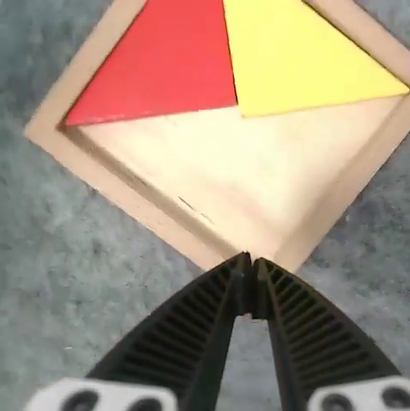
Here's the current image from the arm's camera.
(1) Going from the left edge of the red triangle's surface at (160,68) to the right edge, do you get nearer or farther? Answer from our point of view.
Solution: nearer
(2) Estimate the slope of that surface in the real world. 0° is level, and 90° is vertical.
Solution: 0°
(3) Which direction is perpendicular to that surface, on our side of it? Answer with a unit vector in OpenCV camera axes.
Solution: (-0.17, 0.13, -0.98)
